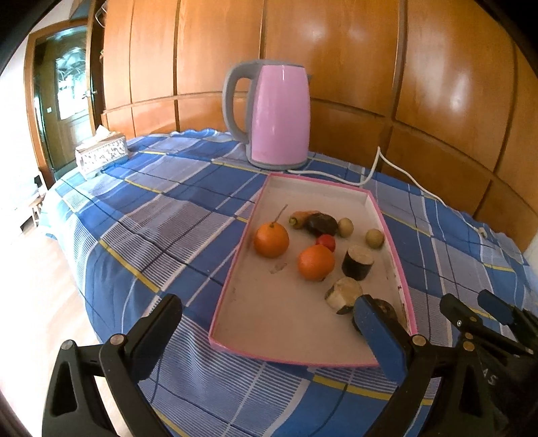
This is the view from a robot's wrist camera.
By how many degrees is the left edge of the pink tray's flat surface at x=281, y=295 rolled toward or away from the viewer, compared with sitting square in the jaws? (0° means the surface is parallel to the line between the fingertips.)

2 deg toward the viewer

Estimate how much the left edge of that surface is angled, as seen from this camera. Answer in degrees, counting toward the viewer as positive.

7

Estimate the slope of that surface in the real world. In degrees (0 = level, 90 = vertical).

1 deg

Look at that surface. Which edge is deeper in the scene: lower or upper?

The upper edge

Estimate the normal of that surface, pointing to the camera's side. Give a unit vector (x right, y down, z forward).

[0.06, -0.79, -0.61]

